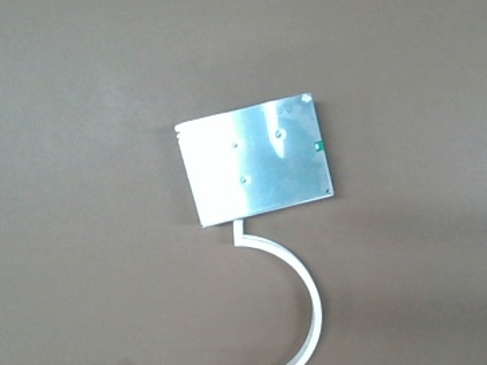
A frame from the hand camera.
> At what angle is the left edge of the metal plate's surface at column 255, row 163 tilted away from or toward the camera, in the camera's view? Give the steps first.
Normal (right, down, forward): (-0.05, 0.03, -1.00)
Result: 2 deg away
